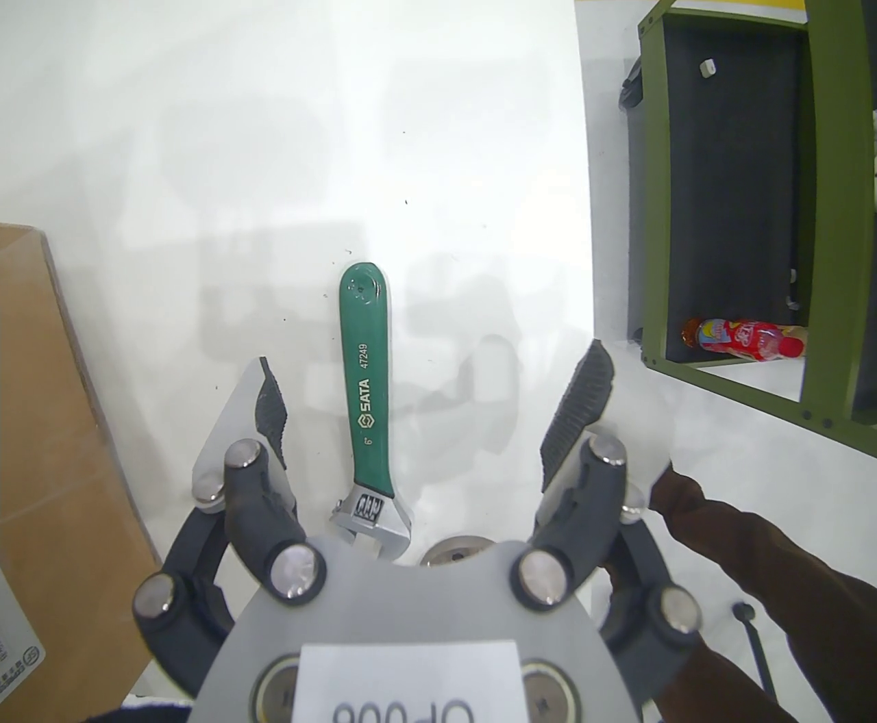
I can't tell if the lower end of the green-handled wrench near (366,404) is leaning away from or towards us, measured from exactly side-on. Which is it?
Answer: Away
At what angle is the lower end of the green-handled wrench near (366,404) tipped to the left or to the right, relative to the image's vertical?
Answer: 1° right
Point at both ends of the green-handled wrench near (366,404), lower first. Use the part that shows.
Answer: (370,562) and (364,263)
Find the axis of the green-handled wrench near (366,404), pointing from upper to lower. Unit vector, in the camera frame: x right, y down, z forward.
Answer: x=-0.03, y=0.96, z=0.26
